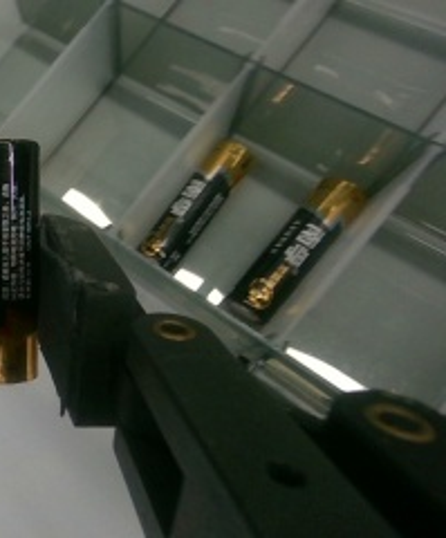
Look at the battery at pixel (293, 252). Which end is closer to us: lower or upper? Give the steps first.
Ends: upper (351, 181); lower (241, 316)
Axis, lower to upper (right, down, forward): x=0.57, y=-0.78, z=0.25
Result: the lower end

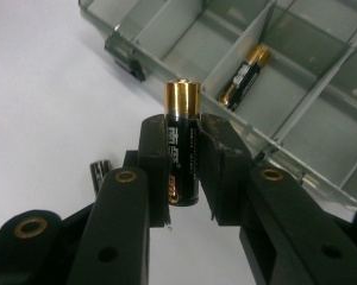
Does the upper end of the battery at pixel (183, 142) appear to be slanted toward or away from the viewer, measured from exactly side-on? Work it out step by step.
Ends: upper (182, 80); lower (185, 206)
Axis, lower to upper (right, down, forward): x=-0.03, y=-0.99, z=-0.15
Result: toward the viewer

